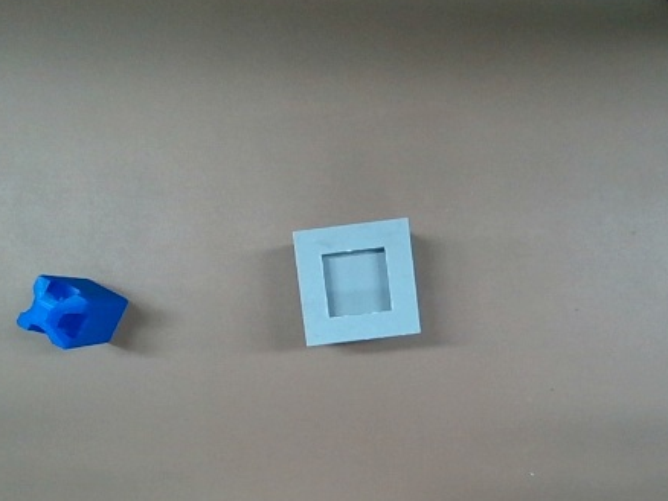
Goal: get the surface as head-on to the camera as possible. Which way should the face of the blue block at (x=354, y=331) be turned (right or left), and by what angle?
Turn it right by 1 degree
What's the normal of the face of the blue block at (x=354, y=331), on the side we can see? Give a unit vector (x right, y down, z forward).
x=-0.05, y=-0.10, z=-0.99
